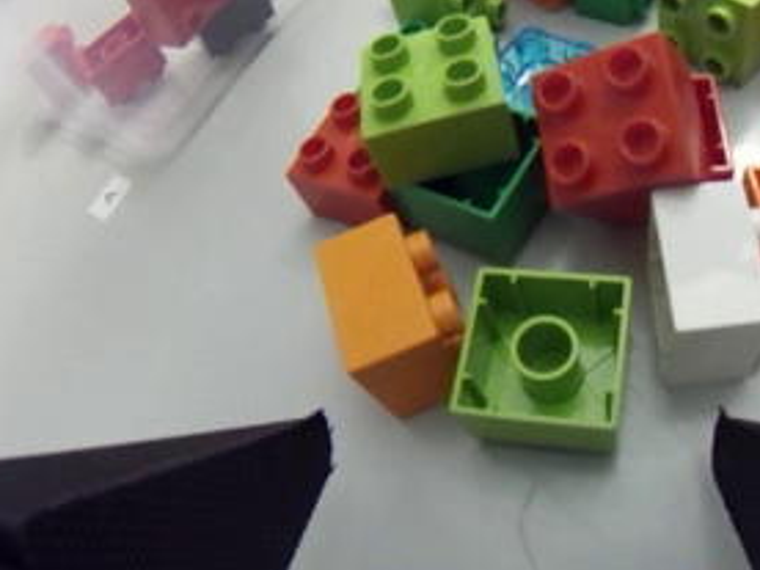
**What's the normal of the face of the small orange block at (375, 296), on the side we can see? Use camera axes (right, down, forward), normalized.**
x=-0.36, y=-0.46, z=-0.81

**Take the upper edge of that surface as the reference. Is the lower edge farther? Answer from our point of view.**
Nope.

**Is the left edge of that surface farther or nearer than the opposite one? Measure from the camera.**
Farther.

